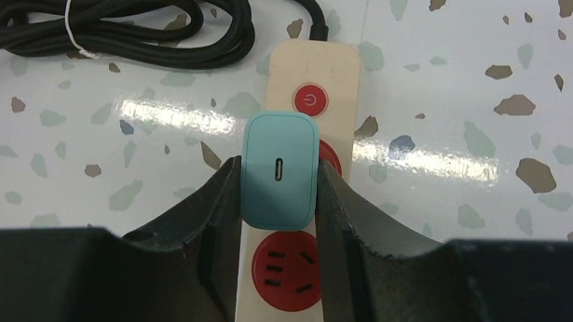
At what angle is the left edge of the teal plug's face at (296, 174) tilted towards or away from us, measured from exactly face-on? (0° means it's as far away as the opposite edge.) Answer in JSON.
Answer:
{"direction": "away", "degrees": 5}
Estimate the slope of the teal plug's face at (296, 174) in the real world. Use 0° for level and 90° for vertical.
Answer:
3 degrees
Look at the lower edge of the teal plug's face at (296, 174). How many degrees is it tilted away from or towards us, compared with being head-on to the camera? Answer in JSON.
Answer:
{"direction": "away", "degrees": 3}
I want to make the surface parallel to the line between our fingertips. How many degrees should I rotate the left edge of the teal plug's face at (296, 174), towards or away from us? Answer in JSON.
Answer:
{"turn": "towards", "degrees": 7}
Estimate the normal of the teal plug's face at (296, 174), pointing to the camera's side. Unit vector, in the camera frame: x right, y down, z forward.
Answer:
[-0.11, 0.01, -0.99]
